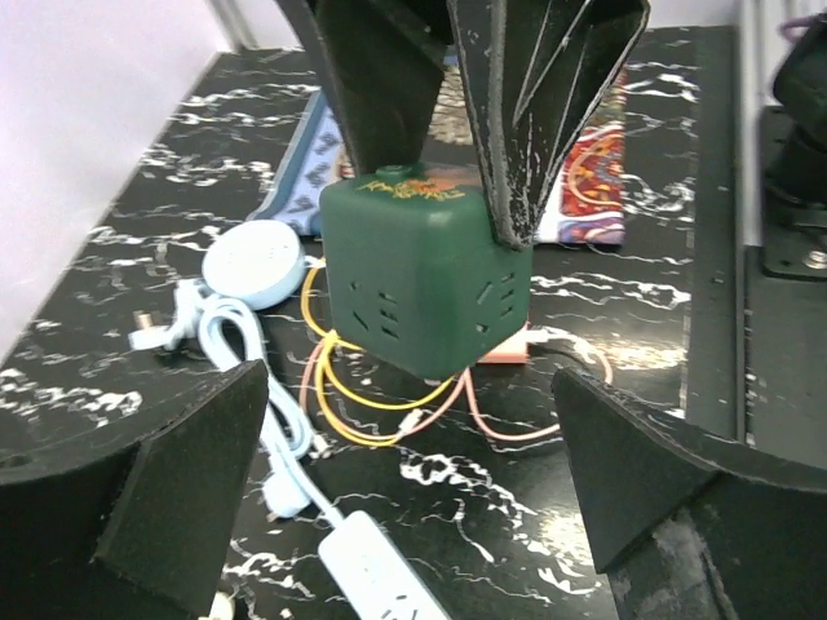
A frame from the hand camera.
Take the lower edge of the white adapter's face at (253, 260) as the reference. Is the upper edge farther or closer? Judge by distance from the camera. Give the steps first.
Normal (right, down, forward): [-0.14, -0.55, -0.82]
Result: farther

